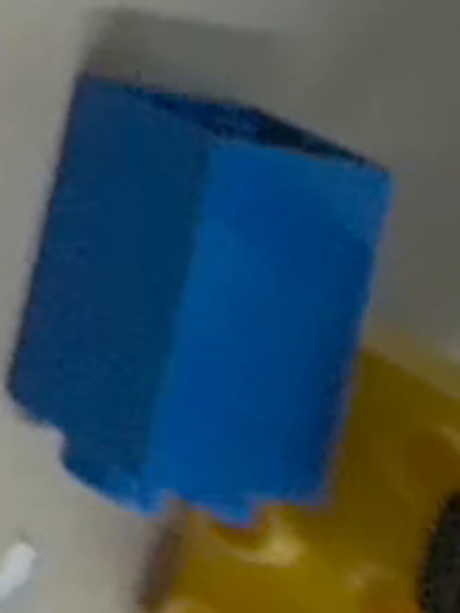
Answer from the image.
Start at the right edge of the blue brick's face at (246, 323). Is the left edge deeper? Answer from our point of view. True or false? false
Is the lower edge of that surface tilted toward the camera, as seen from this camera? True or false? false
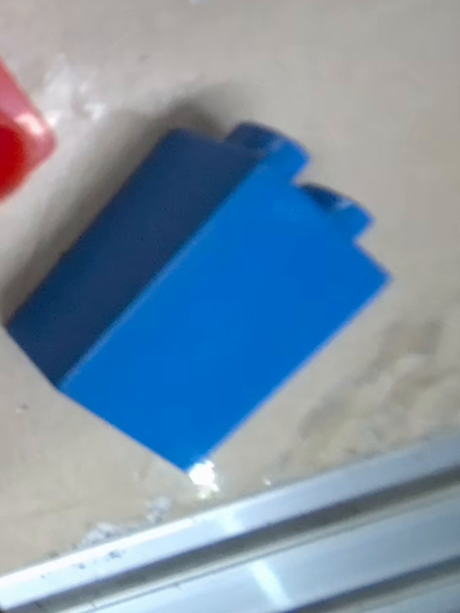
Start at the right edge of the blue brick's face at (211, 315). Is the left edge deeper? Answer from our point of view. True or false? false
